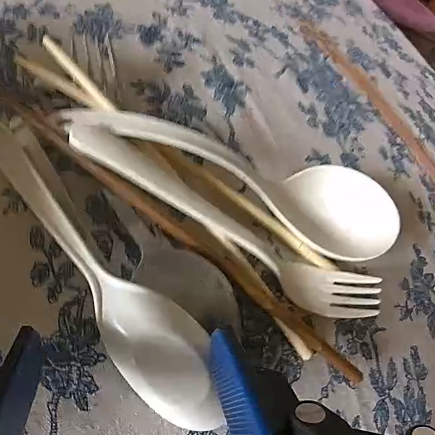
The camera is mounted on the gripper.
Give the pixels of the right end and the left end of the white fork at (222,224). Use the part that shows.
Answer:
(369,327) and (69,127)
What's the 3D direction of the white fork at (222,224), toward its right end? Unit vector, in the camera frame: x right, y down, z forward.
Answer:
x=0.81, y=0.54, z=0.22
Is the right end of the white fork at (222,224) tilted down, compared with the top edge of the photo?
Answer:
Yep.
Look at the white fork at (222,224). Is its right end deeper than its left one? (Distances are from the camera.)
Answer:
Yep.
